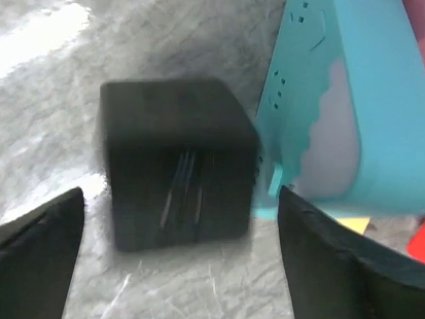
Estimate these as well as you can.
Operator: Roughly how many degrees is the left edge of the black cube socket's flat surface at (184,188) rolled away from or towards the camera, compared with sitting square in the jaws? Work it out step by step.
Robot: Normal (right, down, forward): [0.15, 0.44, -0.88]
Line between the fingertips: [1.00, 0.00, 0.04]
Result: Towards by 7 deg.
